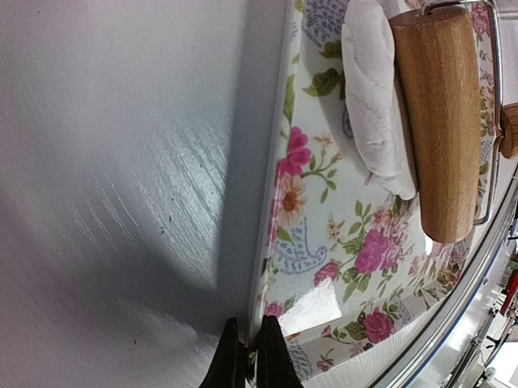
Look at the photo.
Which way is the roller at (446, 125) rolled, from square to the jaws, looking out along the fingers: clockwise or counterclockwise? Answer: CCW
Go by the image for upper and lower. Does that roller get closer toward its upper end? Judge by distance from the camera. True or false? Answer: True
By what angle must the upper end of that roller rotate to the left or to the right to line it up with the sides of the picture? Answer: Turn it 6° right
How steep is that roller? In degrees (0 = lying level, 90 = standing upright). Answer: 2°
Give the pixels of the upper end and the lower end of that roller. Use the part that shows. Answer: (423, 9) and (446, 243)
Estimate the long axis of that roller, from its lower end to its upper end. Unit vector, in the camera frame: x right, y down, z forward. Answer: x=-0.38, y=-0.79, z=-0.48
